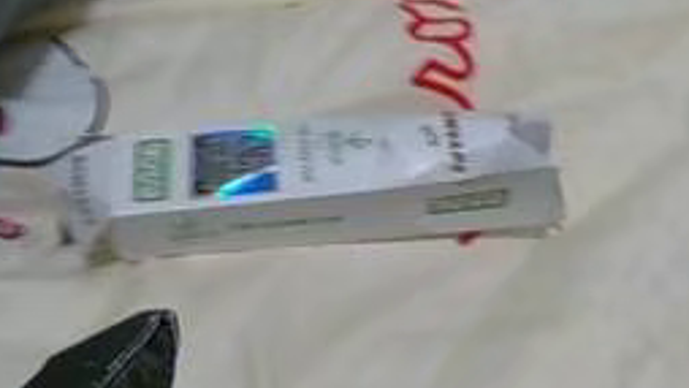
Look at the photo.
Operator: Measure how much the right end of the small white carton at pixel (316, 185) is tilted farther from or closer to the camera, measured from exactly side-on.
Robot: Farther by 1 degree.
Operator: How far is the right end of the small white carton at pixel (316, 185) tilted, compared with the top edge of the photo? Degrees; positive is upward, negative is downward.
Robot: 4
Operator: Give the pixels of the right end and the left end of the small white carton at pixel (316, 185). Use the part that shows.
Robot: (561, 166) and (63, 204)
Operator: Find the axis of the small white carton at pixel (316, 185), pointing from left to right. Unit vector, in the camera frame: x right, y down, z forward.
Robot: [1.00, -0.08, 0.04]
